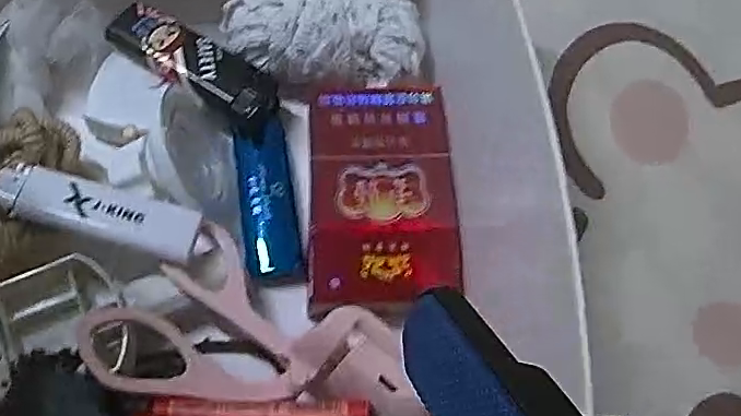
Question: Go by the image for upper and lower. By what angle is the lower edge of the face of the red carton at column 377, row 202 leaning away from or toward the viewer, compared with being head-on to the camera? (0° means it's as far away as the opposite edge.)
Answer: 24 degrees toward

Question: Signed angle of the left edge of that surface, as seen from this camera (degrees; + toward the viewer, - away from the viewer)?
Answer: 6

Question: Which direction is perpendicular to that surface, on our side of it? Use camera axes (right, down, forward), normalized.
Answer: [0.09, -0.40, -0.91]

